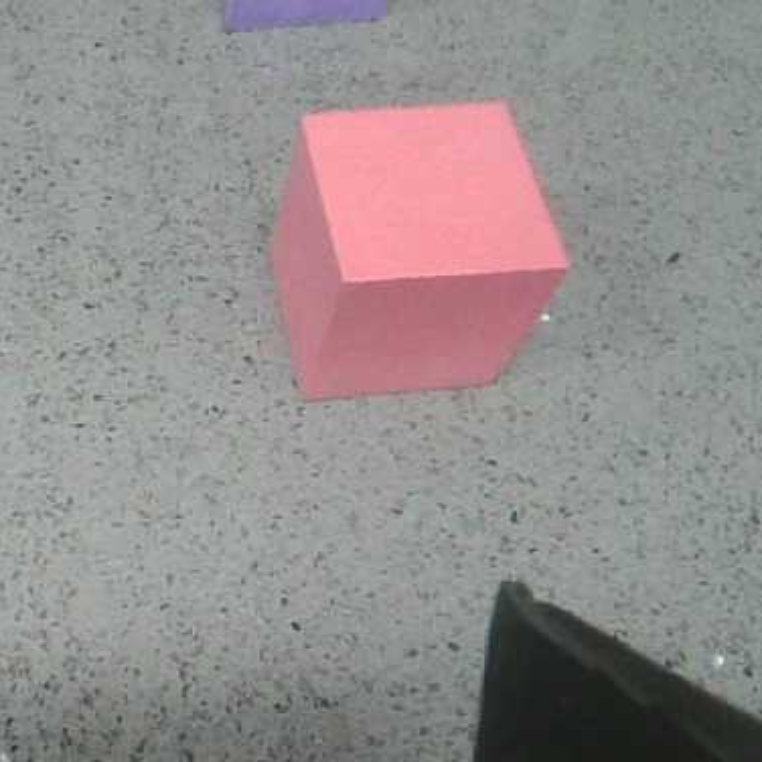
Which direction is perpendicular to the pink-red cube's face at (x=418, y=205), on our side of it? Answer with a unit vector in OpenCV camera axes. [0.23, -0.52, -0.82]
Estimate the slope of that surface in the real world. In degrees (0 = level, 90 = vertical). 1°.
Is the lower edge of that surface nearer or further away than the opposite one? Nearer.
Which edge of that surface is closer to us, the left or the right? Left.
